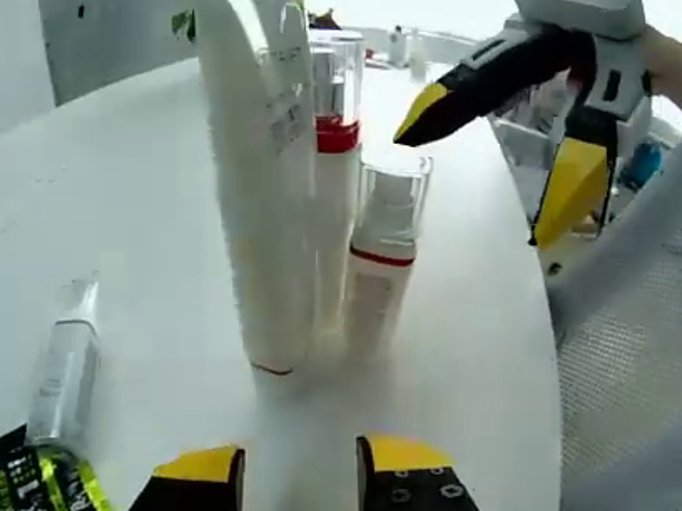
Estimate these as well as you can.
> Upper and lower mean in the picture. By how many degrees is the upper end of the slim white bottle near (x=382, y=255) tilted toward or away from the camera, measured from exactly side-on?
39 degrees toward
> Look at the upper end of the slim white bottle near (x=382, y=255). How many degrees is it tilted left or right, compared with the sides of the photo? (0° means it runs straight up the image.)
10 degrees right
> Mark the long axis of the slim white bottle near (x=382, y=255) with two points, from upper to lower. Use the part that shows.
(x=398, y=149) and (x=361, y=360)
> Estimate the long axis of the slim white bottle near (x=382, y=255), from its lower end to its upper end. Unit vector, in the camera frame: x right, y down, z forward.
(0.07, -0.81, -0.59)
